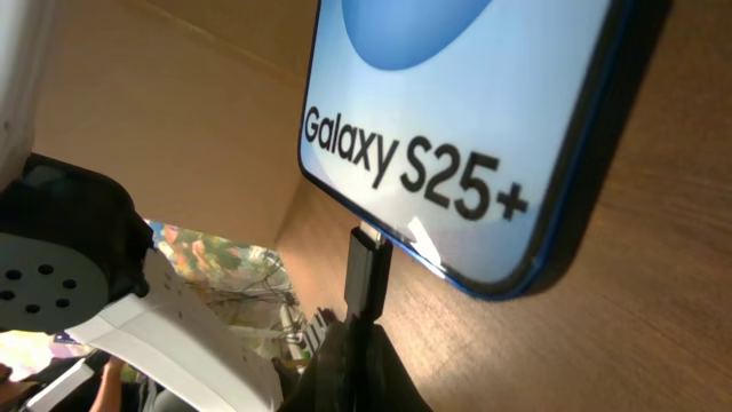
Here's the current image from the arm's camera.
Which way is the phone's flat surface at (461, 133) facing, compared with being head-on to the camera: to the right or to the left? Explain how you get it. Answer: Normal (right, down, forward): [-0.80, -0.06, -0.60]
Result: To the left.
